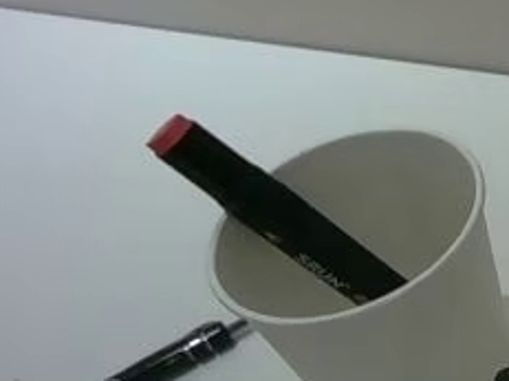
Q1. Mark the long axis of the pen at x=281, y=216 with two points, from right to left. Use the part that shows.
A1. x=392, y=298 and x=162, y=128

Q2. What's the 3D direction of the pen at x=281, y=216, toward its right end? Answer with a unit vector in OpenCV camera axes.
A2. (0.75, 0.62, 0.25)

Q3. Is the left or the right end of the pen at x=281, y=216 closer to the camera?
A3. Left.

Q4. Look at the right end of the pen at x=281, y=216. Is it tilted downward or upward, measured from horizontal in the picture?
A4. Down.

